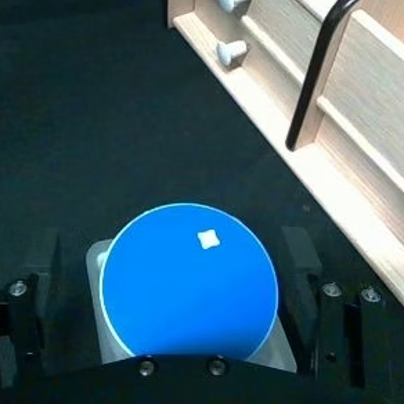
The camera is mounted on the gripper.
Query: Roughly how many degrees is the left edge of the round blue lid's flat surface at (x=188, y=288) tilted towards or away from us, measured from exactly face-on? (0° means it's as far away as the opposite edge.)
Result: towards by 2°
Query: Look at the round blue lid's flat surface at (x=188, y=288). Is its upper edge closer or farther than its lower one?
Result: farther
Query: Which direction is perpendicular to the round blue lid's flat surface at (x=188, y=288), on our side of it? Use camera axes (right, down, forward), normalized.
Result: (0.05, -0.55, -0.83)
